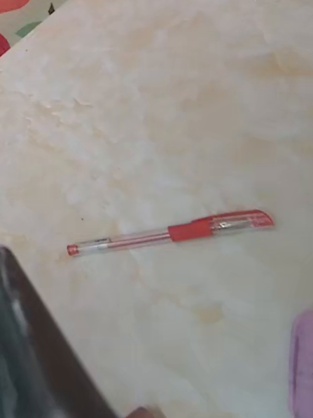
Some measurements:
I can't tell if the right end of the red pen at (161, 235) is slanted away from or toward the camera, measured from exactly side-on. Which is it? Toward the camera
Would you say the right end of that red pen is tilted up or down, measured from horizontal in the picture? Up
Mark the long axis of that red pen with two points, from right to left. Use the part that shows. (271, 216) and (65, 252)
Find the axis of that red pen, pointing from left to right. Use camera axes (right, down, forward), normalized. [0.93, -0.27, -0.23]
